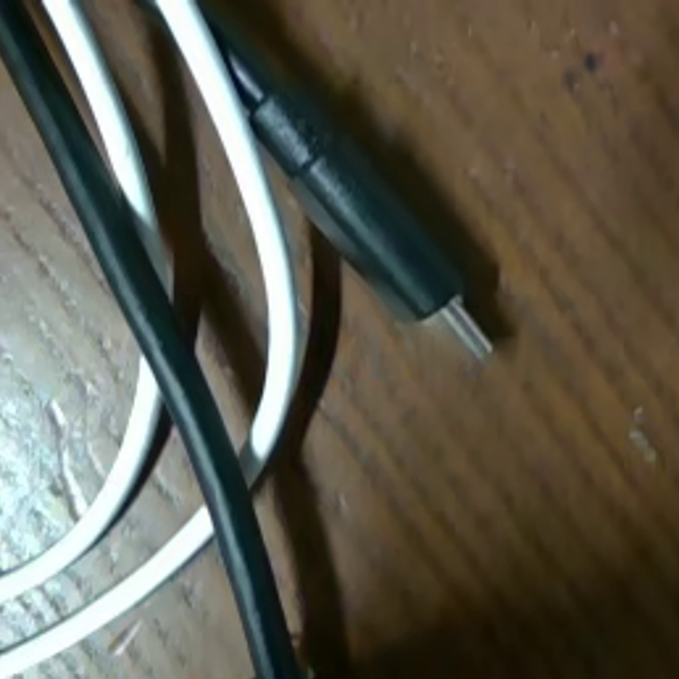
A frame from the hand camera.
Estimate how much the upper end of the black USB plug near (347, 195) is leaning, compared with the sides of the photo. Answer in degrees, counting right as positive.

-39

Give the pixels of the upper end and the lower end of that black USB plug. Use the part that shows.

(202, 16) and (481, 360)

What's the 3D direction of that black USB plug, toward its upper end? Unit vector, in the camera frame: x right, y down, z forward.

(-0.63, -0.77, 0.03)

